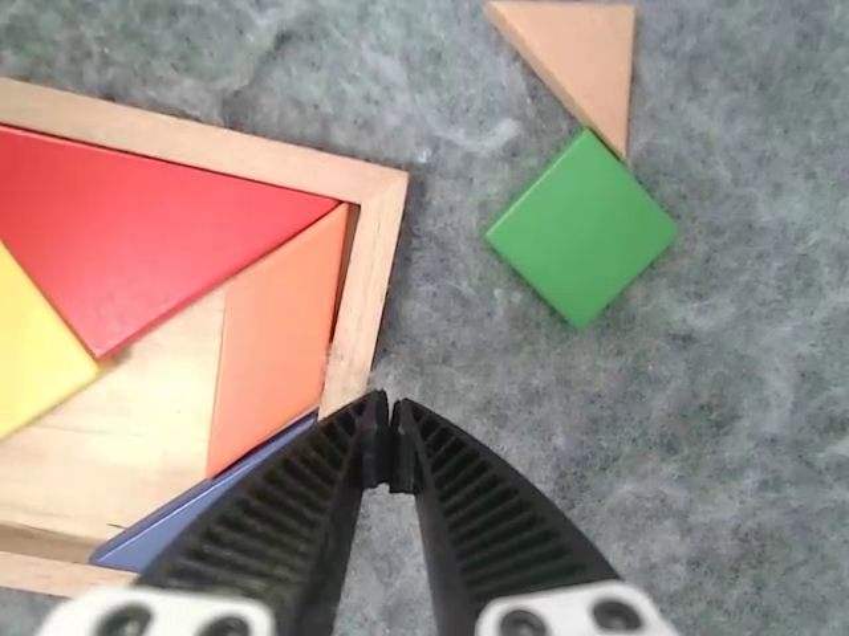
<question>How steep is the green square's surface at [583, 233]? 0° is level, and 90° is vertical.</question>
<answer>2°</answer>
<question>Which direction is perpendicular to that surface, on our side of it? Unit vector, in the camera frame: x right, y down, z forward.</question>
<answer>[0.06, 0.17, -0.98]</answer>
